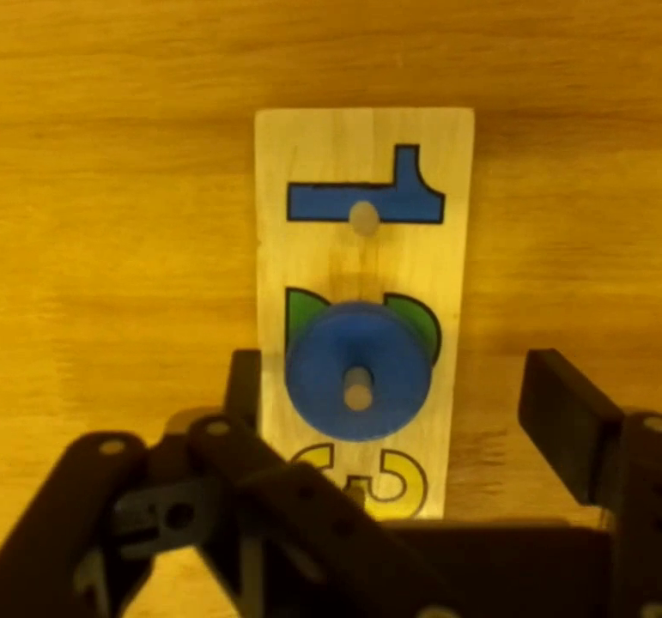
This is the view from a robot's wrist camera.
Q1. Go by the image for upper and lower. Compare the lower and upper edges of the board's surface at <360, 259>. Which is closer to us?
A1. the upper edge

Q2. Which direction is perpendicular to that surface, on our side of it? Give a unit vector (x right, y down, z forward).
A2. [-0.02, 0.27, -0.96]

